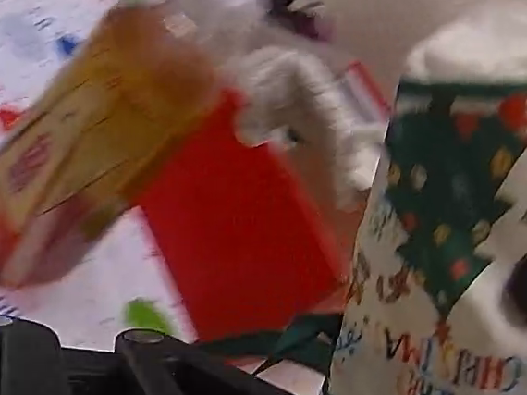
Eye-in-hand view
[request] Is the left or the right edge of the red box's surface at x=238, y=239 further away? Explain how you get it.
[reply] Normal (right, down, forward): [-0.55, -0.01, -0.84]
Result: Left
